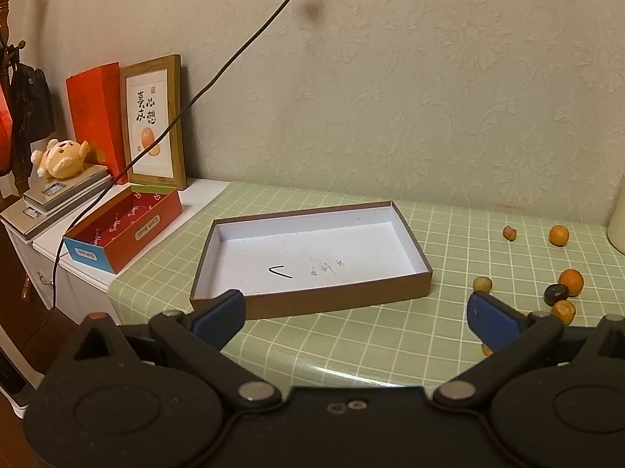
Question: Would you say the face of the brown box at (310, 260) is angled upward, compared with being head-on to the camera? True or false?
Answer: True.

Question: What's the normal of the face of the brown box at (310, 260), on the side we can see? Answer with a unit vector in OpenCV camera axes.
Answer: x=-0.09, y=-0.83, z=-0.54

